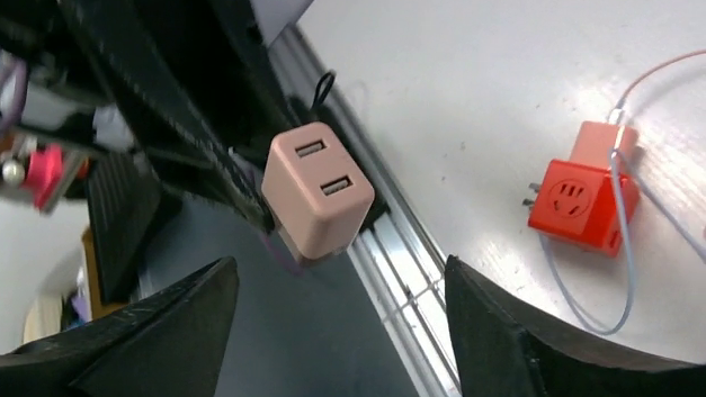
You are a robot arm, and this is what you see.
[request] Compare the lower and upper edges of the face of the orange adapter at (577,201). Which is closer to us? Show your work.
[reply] Normal (right, down, forward): x=-0.62, y=-0.22, z=-0.75
Result: Lower.
